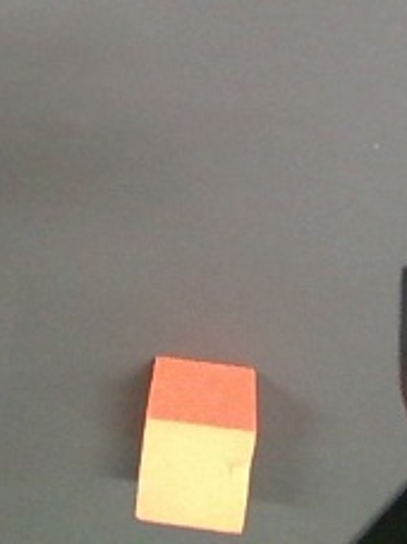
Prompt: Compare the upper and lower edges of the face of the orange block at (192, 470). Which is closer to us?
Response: upper

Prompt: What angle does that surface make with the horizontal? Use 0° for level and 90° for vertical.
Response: 1 deg

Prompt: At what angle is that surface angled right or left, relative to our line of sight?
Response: 2 deg left

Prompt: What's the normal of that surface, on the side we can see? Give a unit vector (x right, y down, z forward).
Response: (-0.02, 0.44, -0.90)

